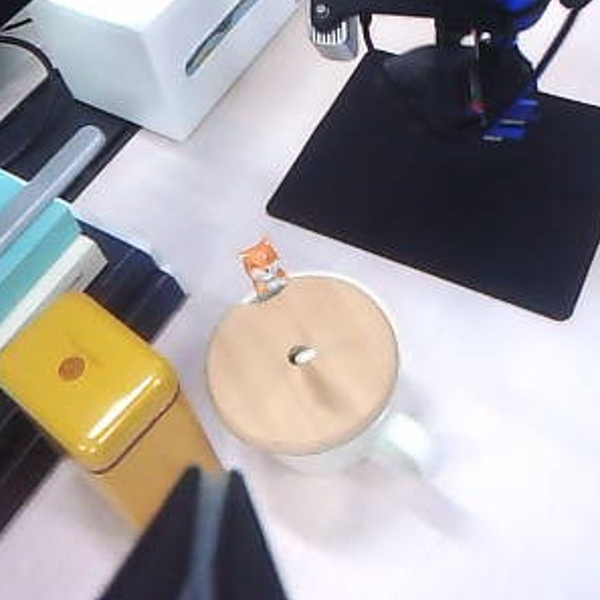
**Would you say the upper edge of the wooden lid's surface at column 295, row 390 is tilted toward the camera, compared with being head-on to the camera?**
No.

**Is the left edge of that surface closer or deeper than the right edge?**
Deeper.

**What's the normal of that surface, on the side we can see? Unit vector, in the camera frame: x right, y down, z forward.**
[-0.13, -0.53, -0.84]

